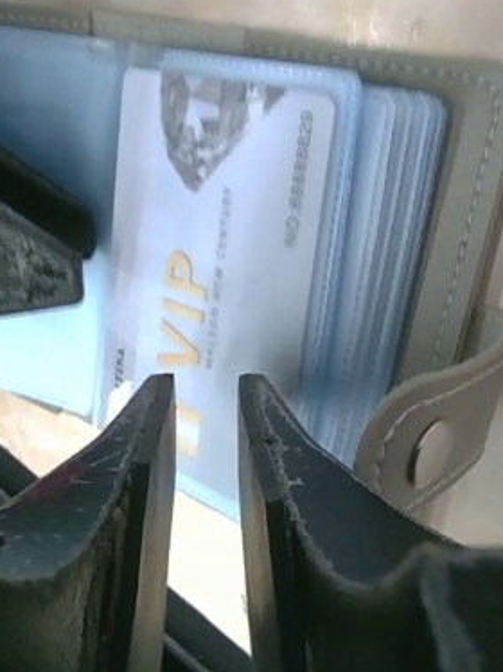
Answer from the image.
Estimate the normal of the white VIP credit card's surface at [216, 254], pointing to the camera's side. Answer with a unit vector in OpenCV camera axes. (-0.62, 0.21, -0.75)
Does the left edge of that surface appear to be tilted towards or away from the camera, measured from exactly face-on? away from the camera
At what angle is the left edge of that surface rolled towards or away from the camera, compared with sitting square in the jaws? away from the camera by 41 deg
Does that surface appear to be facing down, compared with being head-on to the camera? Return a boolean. true
